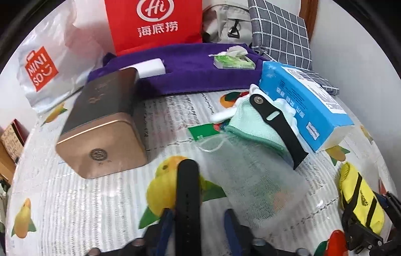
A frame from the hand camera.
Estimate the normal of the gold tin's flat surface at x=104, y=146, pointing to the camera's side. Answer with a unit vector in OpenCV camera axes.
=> [0.28, 0.64, -0.71]
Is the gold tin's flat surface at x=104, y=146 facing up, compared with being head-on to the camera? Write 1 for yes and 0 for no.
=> 0
